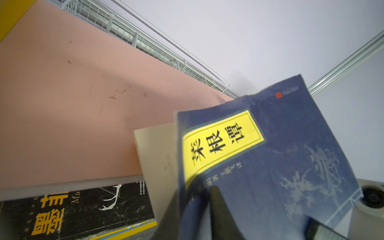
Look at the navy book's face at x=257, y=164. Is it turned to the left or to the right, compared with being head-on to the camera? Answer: Right
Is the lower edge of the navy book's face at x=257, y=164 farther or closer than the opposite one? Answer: Closer
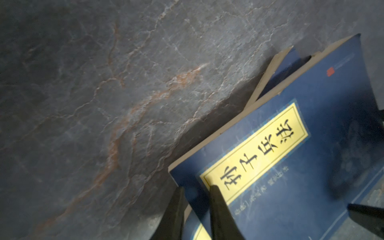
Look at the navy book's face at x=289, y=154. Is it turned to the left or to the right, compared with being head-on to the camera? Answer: Right
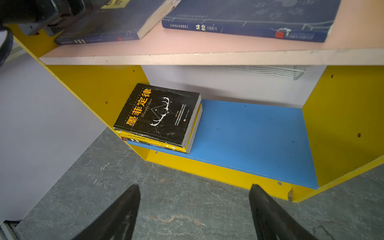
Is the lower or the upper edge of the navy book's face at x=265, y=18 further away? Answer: Upper
